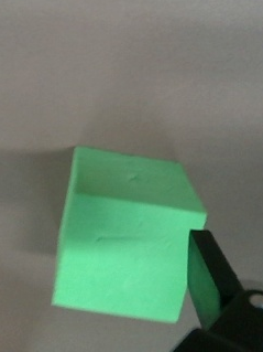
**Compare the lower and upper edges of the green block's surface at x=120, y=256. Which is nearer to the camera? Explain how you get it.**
Normal (right, down, forward): [0.09, 0.40, -0.91]
Result: Upper.

